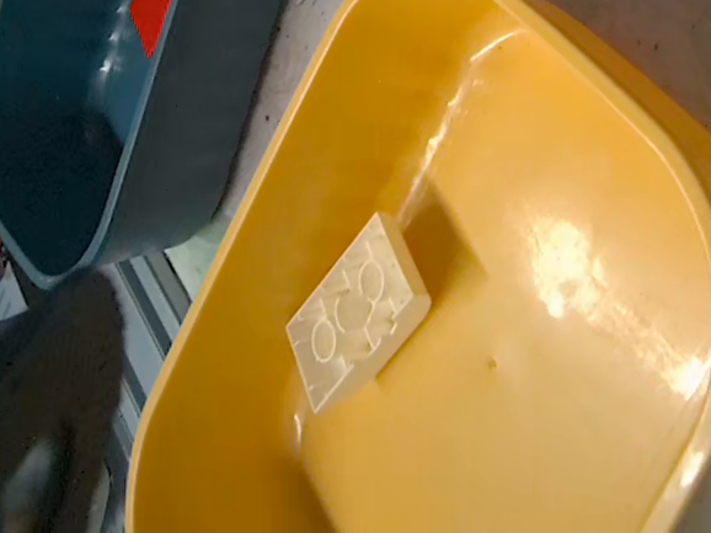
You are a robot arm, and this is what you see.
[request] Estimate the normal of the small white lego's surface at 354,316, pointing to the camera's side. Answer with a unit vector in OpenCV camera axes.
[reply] [-0.63, 0.15, -0.77]
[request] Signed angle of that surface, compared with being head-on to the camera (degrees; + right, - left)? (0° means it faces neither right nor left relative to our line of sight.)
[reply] -39
